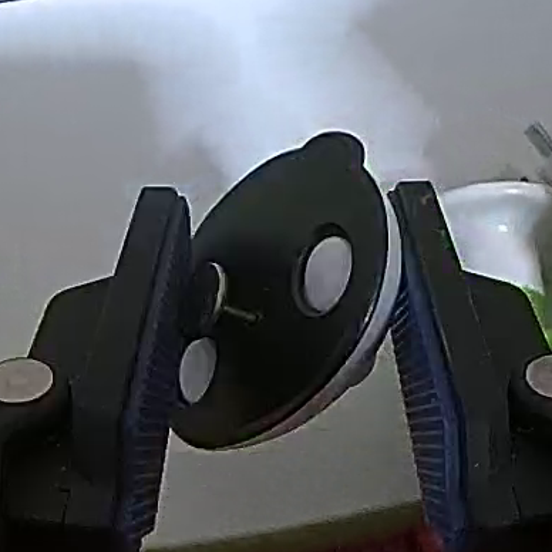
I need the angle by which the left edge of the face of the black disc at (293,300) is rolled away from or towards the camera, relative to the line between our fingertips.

38° away.

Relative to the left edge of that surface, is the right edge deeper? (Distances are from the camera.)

No.

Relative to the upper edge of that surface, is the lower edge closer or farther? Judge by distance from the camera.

Closer.

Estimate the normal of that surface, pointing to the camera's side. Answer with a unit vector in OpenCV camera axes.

[-0.62, -0.31, -0.73]

